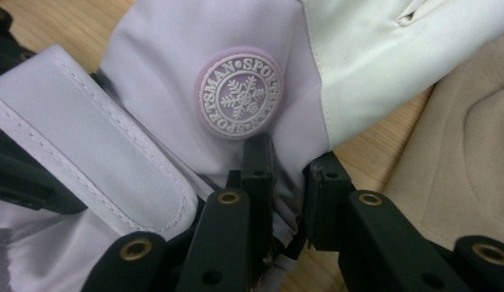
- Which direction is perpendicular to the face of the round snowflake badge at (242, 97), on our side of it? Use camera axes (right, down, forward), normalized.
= (0.16, 0.45, -0.88)
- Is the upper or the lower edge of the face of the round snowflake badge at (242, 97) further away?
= The lower edge.
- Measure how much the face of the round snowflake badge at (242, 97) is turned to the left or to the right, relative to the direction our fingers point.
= To the right by 10°.
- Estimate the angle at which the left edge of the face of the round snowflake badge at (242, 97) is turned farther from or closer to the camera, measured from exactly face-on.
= Closer to the camera by 7°.
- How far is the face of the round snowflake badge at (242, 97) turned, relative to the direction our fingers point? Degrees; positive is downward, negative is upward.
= 9
